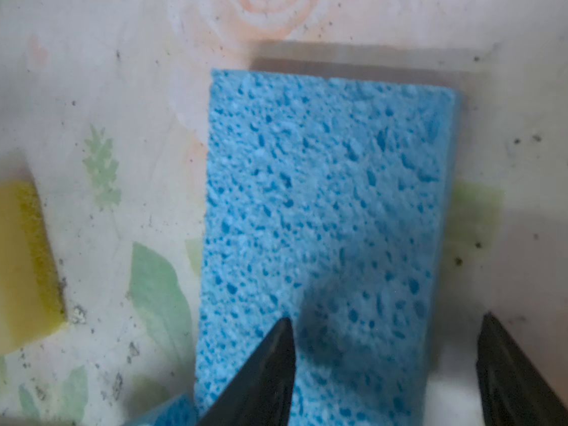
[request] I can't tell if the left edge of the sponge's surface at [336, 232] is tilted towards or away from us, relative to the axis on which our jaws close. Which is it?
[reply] Away
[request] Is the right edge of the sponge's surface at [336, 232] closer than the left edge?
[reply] Yes
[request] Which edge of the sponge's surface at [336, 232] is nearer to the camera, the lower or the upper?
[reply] Upper
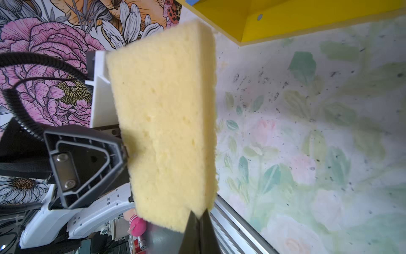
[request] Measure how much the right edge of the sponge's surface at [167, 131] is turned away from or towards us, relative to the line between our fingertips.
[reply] 29° towards
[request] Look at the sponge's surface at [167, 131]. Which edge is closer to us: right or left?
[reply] Right
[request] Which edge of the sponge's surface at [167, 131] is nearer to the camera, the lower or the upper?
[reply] Upper
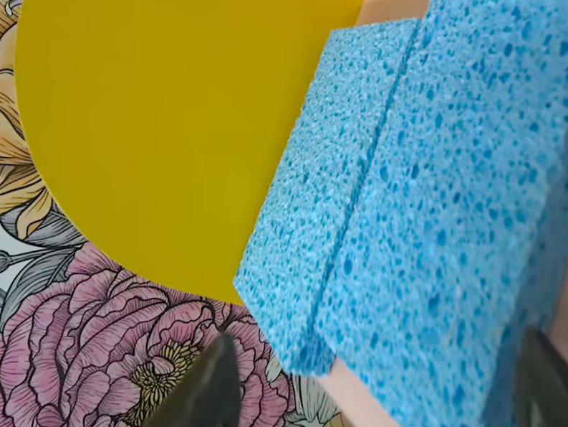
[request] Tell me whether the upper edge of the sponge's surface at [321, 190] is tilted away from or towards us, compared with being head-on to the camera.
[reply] Away
